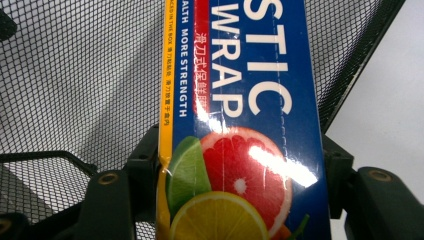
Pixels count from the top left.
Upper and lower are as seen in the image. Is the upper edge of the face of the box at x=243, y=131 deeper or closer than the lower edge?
Deeper.

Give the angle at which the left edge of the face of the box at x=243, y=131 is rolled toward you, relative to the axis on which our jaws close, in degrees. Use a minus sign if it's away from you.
-2

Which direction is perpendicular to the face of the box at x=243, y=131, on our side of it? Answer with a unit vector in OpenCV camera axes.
[-0.02, -0.21, -0.98]

